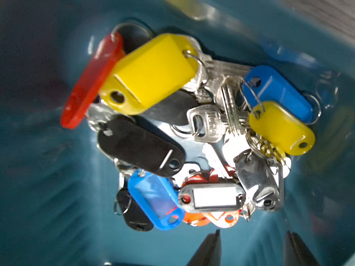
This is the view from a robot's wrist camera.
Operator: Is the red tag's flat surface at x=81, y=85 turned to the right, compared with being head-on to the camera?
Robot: no
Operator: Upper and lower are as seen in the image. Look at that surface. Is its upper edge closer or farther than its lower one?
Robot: farther
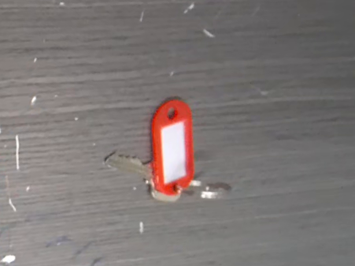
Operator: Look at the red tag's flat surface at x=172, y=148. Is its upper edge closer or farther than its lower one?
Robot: closer
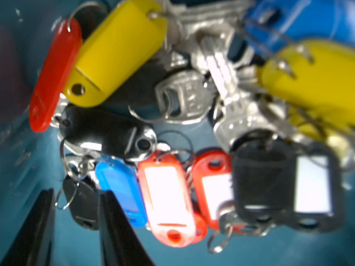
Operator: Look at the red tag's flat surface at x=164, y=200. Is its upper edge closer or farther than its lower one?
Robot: closer
